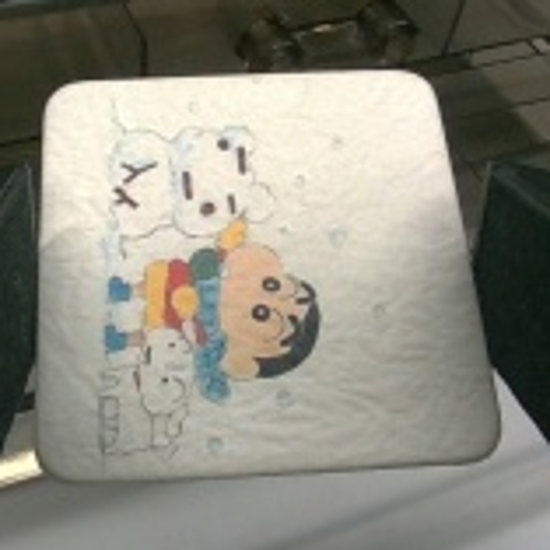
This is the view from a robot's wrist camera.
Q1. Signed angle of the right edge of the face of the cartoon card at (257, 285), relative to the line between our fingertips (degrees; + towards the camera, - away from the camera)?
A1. -1

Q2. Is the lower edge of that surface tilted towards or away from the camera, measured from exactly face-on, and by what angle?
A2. 18 deg towards the camera

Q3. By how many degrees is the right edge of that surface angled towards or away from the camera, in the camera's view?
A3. 5 deg away from the camera

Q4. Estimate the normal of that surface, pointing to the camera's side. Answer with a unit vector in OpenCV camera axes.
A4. x=0.10, y=-0.31, z=-0.94

